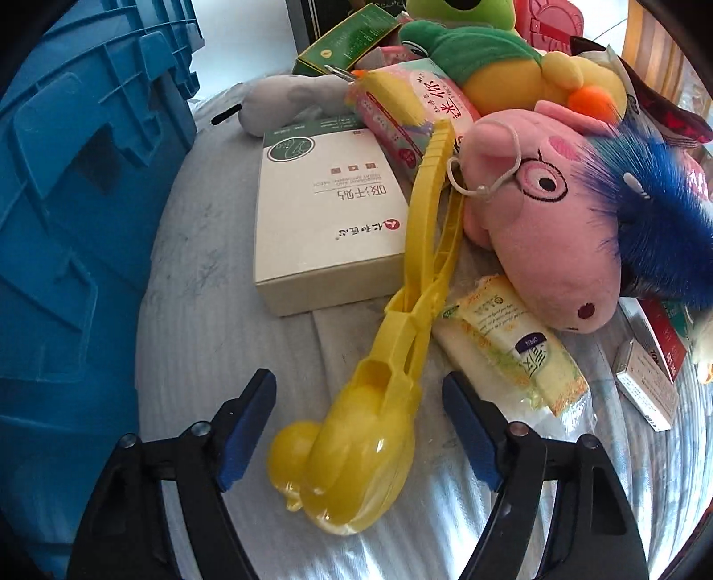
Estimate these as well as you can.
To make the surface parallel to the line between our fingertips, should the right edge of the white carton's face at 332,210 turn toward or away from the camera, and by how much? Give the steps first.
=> Normal (right, down, forward): (-0.06, -0.46, -0.88)
Line between the fingertips: (1.00, 0.01, 0.02)
Result: Turn it away from the camera by 4 deg.
